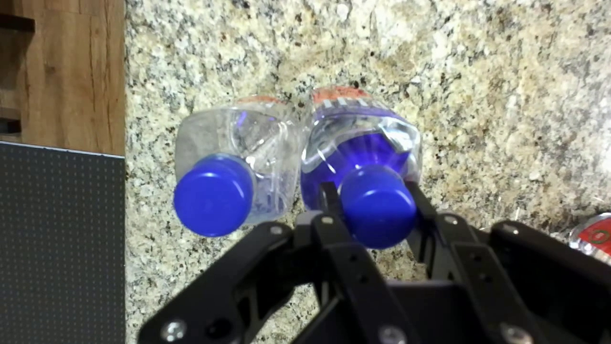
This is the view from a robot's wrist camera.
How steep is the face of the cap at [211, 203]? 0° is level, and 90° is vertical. 1°
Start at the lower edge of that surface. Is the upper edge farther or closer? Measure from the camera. closer
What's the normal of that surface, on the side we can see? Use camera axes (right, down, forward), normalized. (0.02, 0.28, -0.96)
